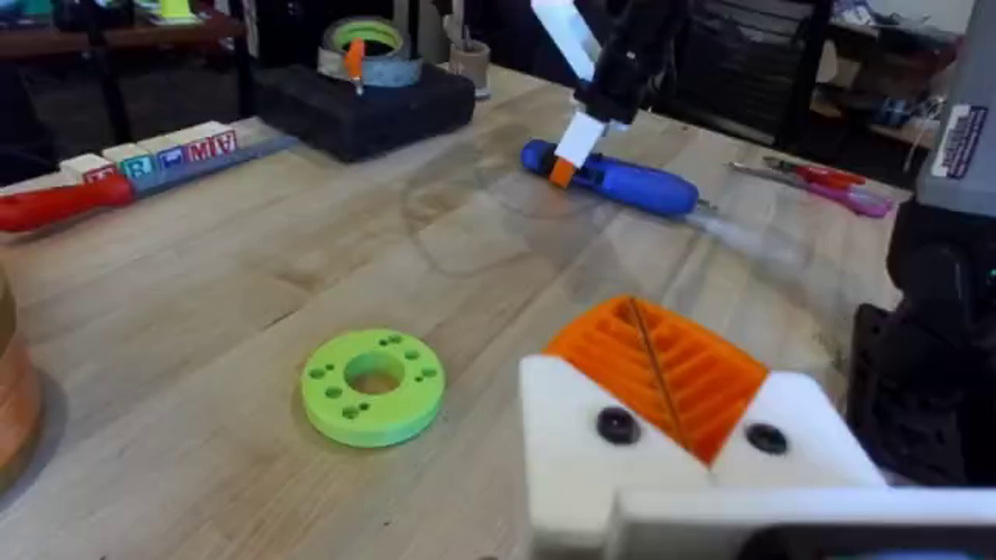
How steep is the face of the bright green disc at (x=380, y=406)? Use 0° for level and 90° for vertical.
1 deg.
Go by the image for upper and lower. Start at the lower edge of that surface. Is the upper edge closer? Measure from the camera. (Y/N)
N
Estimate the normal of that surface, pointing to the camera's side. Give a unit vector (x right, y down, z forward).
(0.14, -0.80, -0.58)
